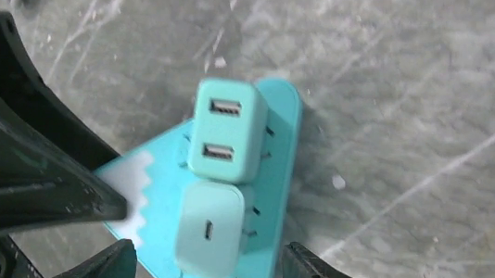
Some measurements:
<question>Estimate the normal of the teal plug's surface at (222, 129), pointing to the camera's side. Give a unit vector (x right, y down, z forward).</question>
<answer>[-0.14, -0.09, -0.99]</answer>
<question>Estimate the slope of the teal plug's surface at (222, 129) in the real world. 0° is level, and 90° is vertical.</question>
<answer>21 deg.</answer>
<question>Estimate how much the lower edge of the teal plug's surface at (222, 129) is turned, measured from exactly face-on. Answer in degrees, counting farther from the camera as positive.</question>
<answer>-7</answer>
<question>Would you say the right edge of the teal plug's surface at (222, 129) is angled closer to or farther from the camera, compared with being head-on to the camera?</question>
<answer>Closer.</answer>
